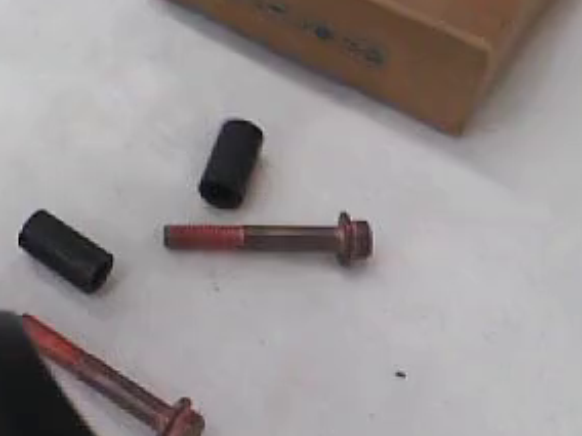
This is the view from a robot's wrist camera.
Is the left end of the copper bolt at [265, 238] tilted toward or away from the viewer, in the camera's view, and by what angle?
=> toward by 7°
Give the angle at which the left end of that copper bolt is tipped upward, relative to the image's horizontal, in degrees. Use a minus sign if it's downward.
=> 1
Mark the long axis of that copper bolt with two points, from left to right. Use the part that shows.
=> [164, 236] and [372, 241]
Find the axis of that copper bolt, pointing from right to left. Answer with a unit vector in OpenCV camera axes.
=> (-0.99, 0.00, -0.15)
